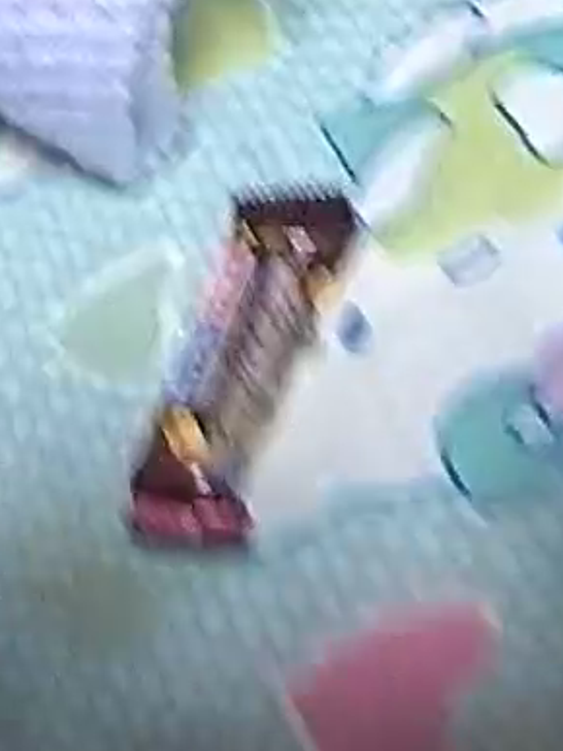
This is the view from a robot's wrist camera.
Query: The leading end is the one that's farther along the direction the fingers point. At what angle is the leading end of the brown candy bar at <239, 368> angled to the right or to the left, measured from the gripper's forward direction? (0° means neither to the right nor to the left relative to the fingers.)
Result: 18 degrees to the right
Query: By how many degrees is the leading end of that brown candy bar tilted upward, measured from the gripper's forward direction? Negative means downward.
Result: 18
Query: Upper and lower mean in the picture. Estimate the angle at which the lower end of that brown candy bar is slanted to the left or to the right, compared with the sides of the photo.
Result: 22 degrees to the left
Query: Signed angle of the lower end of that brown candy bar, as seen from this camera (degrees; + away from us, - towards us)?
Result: -26
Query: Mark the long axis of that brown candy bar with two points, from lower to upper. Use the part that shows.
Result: <164, 551> and <310, 181>
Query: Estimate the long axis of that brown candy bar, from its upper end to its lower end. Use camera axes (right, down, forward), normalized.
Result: (-0.29, 0.85, -0.43)
